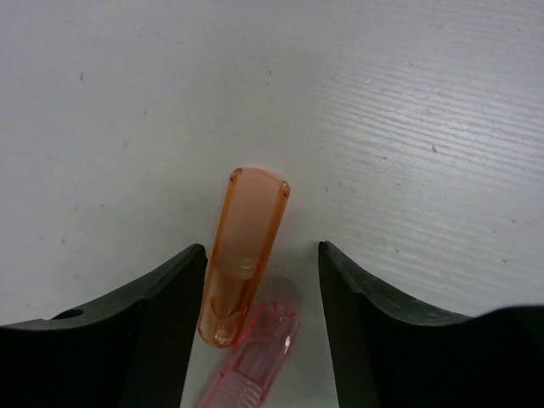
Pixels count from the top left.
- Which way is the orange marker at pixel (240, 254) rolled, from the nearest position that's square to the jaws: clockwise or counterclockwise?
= Clockwise
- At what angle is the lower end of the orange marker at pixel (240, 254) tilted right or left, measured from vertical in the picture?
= 15 deg left
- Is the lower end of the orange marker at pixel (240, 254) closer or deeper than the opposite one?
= Deeper
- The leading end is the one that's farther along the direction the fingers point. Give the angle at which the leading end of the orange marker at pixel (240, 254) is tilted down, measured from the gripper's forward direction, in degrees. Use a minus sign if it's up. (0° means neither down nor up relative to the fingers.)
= -48
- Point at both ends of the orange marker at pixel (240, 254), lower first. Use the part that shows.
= (216, 346) and (262, 169)
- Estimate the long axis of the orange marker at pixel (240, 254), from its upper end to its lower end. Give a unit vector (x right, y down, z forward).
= x=-0.26, y=0.96, z=0.13
